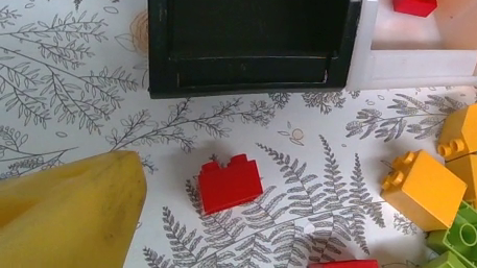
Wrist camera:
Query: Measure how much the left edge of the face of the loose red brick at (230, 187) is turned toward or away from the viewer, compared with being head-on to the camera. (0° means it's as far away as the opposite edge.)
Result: toward by 4°
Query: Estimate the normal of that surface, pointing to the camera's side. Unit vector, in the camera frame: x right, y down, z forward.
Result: (0.08, -0.23, -0.97)
